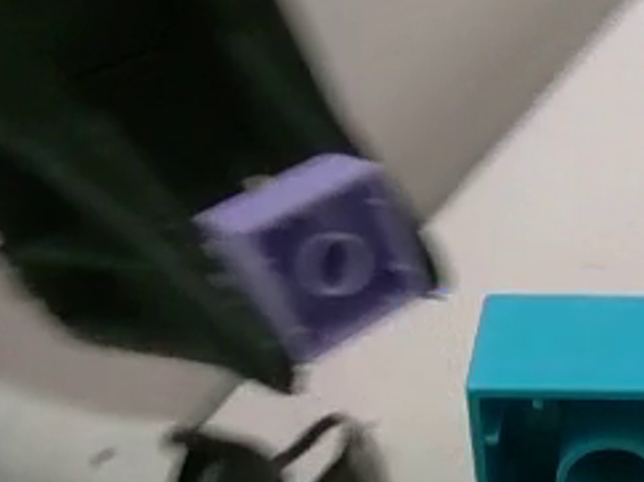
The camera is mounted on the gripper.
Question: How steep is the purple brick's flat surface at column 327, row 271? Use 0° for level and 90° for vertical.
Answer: 89°

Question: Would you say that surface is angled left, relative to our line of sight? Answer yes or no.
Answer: no

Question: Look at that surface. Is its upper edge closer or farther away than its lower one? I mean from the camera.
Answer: closer

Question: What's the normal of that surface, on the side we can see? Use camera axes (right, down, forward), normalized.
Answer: (0.33, 0.19, -0.93)

